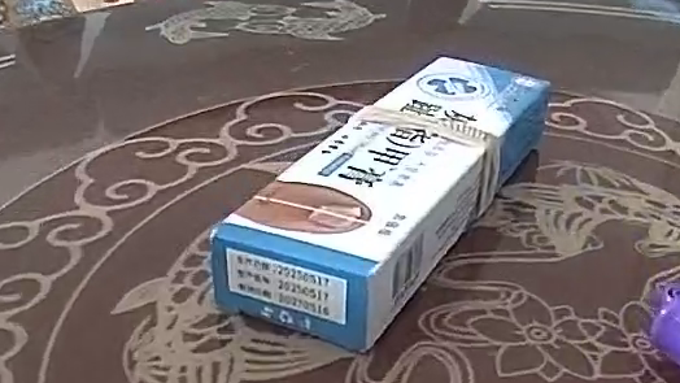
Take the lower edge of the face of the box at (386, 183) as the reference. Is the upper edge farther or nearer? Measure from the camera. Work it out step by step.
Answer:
Normal (right, down, forward): (0.00, -0.88, -0.48)
Result: Farther.
